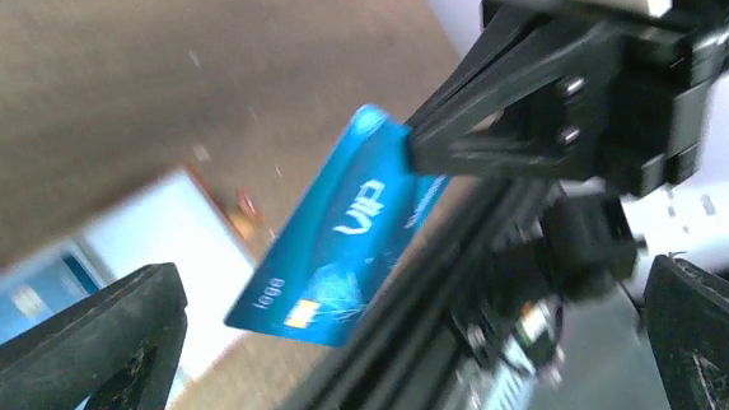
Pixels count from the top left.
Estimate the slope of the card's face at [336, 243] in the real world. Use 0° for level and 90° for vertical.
53°
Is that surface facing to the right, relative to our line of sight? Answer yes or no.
yes
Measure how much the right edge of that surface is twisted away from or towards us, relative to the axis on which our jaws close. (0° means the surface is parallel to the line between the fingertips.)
away by 30°
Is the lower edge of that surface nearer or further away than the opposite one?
further away
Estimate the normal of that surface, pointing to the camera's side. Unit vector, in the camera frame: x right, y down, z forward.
x=0.43, y=0.47, z=-0.77
